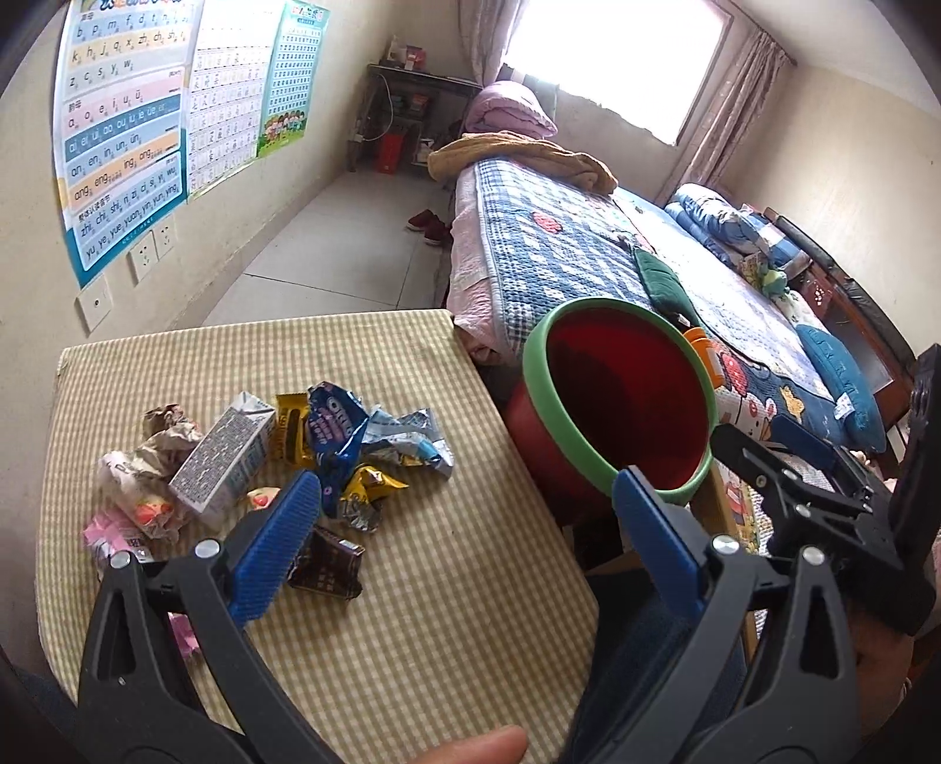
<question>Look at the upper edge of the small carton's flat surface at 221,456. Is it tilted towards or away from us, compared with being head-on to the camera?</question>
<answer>Away.</answer>
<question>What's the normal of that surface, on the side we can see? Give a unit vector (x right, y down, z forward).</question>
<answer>[0.35, -0.61, -0.71]</answer>
